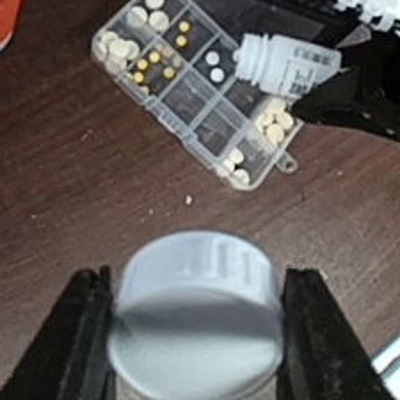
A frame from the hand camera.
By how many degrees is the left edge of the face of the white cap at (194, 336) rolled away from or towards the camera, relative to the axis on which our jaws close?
3 degrees away from the camera
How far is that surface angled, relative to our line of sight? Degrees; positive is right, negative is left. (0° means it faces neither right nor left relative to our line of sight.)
-4
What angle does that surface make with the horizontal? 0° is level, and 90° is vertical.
37 degrees
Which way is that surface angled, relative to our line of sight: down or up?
down
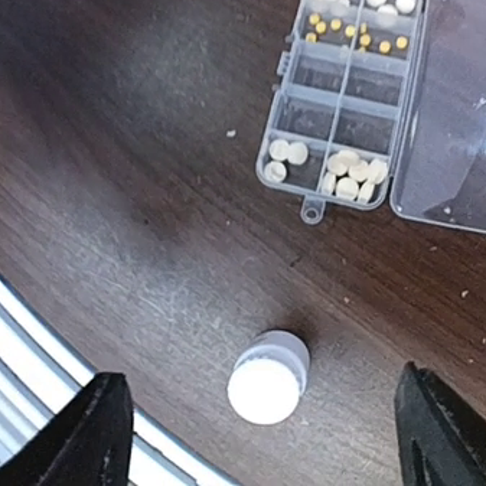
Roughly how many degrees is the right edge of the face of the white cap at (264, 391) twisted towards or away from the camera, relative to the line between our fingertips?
7 degrees towards the camera
